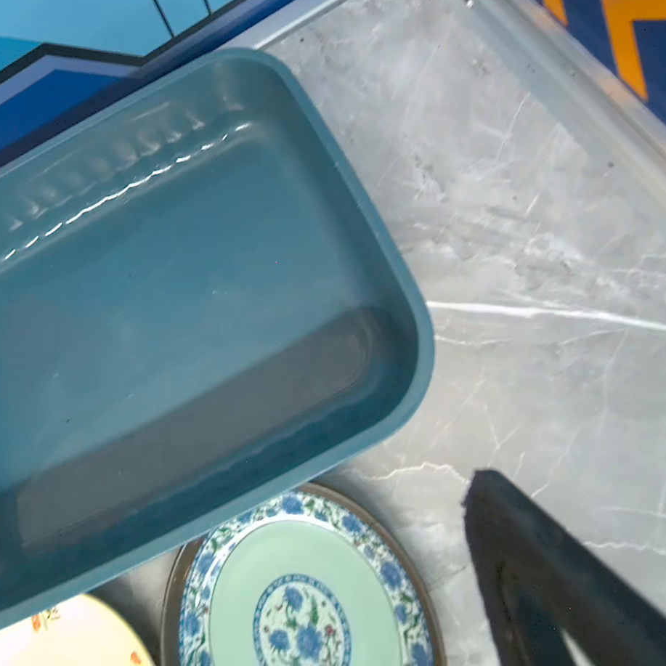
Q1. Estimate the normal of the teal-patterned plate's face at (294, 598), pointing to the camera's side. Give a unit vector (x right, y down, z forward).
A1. (-0.06, -0.11, -0.99)

